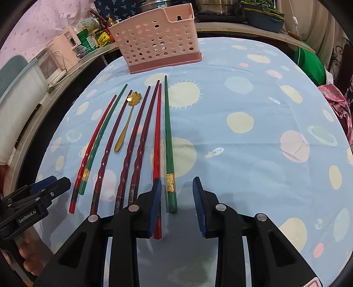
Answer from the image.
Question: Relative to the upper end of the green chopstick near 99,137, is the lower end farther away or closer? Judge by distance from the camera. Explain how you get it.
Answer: Ends: lower 80,194; upper 127,83
Axis, upper to lower (right, down, forward): [-0.11, 0.85, -0.51]
Result: closer

